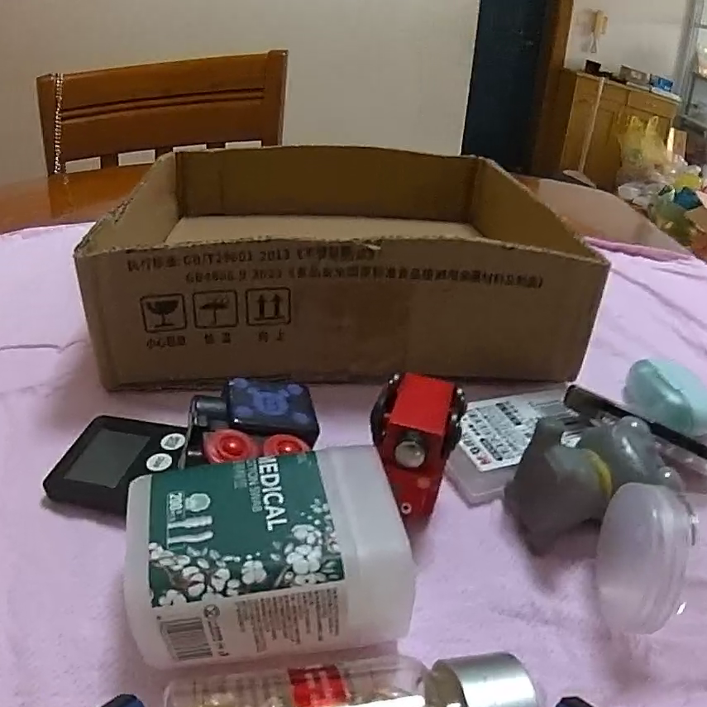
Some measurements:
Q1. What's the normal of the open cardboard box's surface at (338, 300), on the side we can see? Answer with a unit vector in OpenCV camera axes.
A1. x=0.10, y=0.52, z=-0.85

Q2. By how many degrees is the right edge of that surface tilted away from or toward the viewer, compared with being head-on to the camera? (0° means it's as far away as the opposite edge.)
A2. 5 deg away from the viewer

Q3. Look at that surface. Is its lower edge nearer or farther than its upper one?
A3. farther

